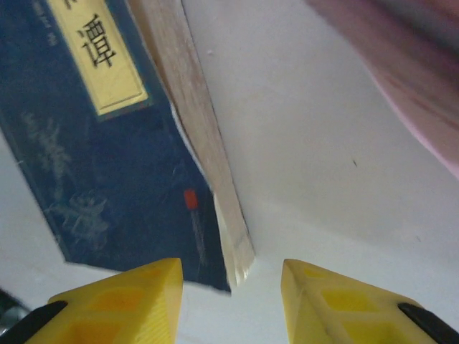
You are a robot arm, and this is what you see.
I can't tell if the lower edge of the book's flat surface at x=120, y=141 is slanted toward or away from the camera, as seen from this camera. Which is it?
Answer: Away.
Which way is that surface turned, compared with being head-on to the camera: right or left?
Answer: Left.
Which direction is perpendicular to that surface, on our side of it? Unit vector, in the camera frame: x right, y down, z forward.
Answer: (-0.40, 0.37, -0.84)
